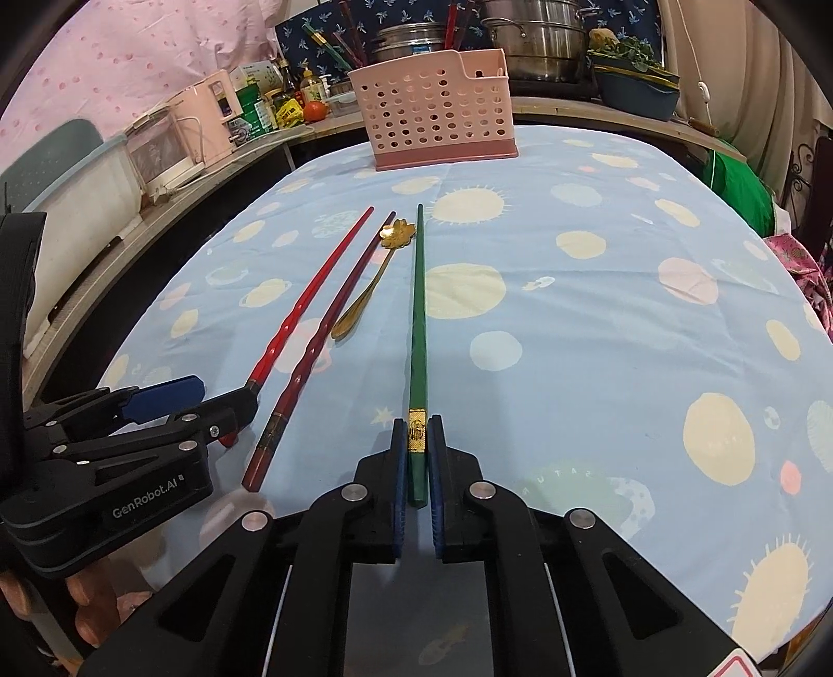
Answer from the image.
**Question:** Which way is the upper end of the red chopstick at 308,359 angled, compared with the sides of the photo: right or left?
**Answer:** Right

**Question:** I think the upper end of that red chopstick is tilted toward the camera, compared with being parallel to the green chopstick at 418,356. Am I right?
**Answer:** Yes

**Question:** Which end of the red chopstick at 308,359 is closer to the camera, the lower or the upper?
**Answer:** Lower

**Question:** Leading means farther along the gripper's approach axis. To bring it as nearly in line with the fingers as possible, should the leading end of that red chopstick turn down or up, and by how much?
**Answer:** Turn it down by 37 degrees

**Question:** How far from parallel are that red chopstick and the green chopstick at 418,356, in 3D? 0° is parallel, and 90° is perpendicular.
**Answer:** 13 degrees

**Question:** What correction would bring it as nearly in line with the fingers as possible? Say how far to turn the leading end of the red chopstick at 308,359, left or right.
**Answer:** Turn it left by 16 degrees

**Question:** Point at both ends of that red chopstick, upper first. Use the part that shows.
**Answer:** 380,233 and 248,490

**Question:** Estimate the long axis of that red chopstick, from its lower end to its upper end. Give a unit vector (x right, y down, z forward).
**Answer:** [0.23, -0.75, 0.63]

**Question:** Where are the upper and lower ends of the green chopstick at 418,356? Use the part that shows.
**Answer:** 420,203 and 416,507

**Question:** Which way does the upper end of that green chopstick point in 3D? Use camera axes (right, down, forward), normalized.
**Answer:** [0.02, -0.71, 0.70]

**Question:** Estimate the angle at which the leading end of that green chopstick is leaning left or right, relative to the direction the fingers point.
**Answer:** Right by 1 degree

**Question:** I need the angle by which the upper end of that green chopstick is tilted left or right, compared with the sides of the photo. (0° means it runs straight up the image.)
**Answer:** Right by 1 degree

